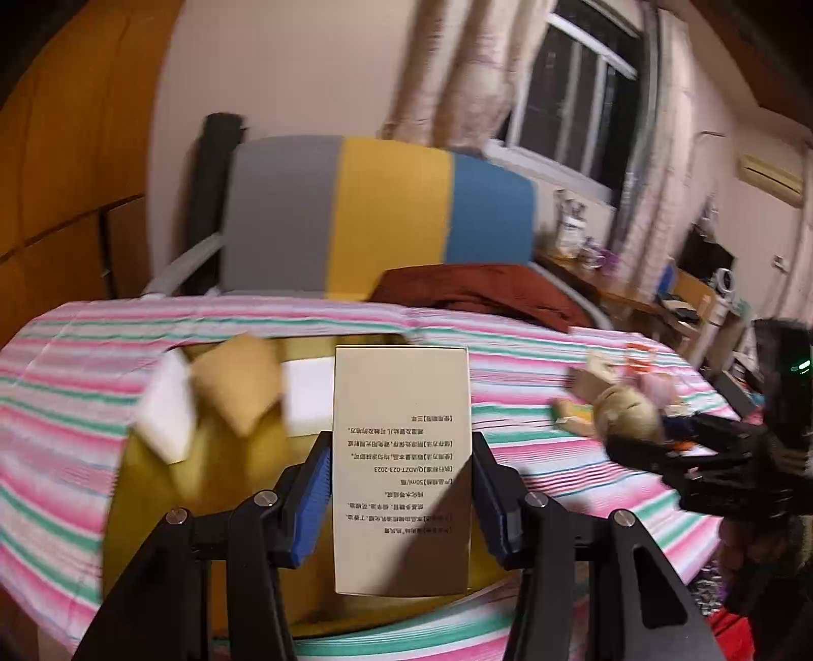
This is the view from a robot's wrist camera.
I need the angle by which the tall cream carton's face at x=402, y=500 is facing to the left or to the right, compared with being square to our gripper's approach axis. to the left by 1°
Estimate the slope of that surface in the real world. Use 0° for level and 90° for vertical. 37°
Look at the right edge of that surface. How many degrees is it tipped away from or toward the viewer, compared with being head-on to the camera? 0°
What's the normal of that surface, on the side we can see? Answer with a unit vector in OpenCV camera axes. x=0.02, y=-0.42, z=-0.91
